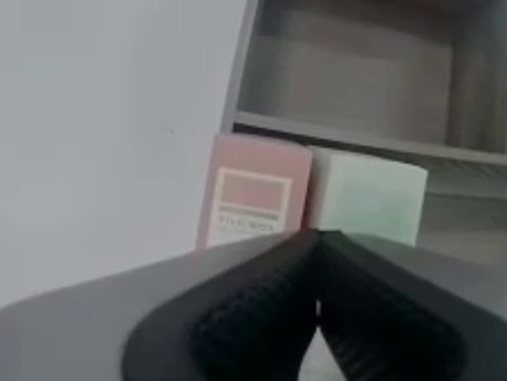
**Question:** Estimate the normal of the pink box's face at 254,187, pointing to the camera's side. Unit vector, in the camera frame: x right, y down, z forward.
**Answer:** (-0.07, 0.13, -0.99)

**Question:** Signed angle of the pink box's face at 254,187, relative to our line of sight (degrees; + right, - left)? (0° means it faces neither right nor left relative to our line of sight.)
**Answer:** -4

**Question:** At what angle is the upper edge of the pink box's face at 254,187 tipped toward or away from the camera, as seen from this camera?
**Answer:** Toward the camera by 7°

